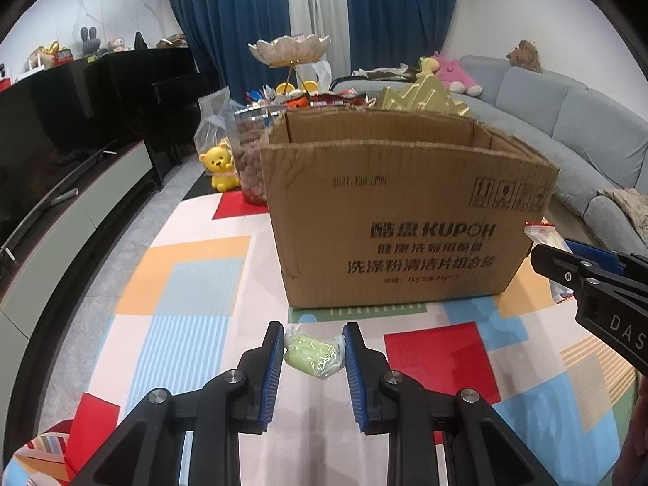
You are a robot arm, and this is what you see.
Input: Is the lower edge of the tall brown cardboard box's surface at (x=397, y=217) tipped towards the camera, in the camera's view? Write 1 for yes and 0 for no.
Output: 0
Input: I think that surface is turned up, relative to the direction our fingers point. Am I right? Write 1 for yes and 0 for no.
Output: 0
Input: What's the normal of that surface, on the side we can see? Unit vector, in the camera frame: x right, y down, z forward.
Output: (0.01, 0.63, -0.77)
